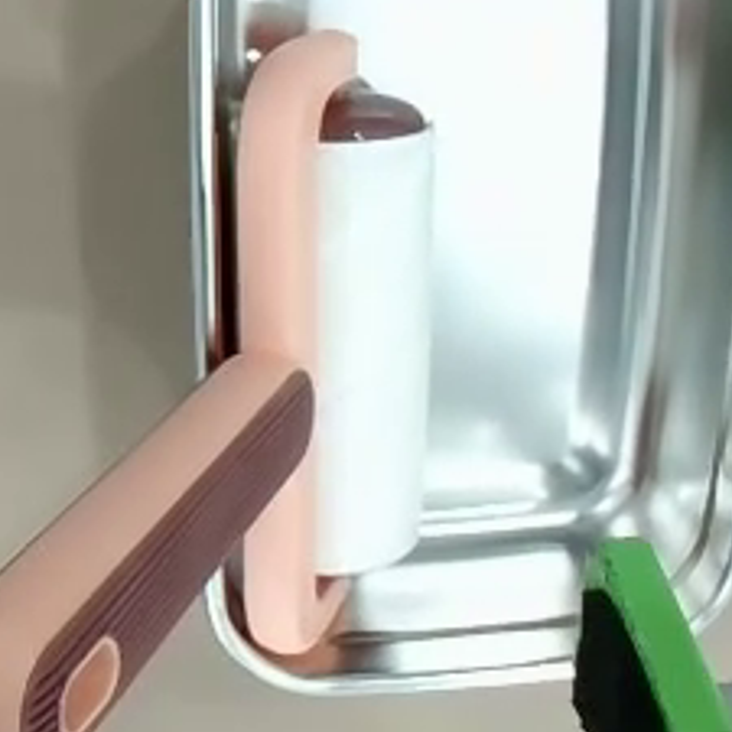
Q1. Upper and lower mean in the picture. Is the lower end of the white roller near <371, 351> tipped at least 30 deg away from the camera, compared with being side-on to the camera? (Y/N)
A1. N

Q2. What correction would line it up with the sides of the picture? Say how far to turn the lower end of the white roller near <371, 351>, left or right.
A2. turn it 3 deg right

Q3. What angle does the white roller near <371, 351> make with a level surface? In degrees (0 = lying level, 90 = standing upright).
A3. 1 deg

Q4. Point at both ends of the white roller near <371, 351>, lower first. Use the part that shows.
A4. <360, 575> and <379, 126>

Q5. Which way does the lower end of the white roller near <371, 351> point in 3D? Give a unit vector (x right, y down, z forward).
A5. (-0.04, 0.93, 0.36)

